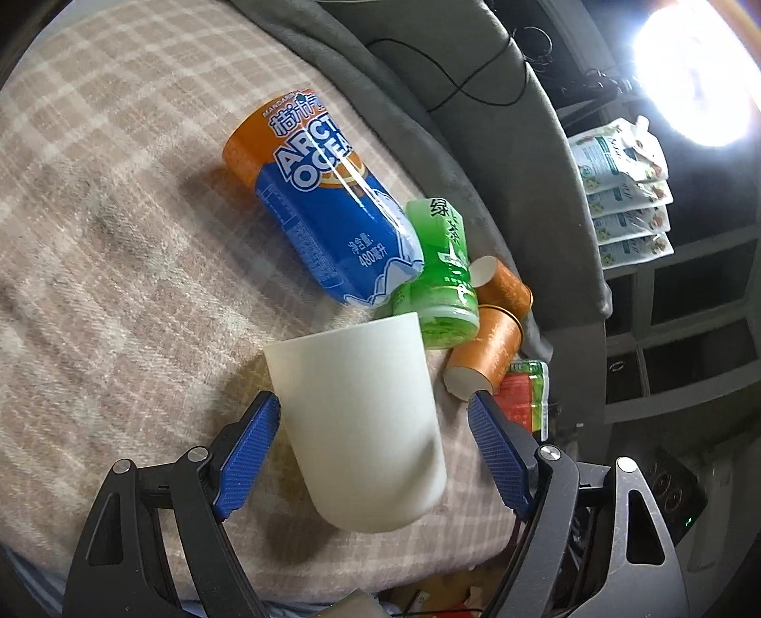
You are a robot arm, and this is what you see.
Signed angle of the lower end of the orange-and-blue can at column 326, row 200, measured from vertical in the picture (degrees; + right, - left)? 36
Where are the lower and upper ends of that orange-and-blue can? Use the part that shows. column 393, row 296 and column 258, row 108
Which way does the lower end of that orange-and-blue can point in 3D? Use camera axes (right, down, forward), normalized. (0.54, 0.76, 0.36)
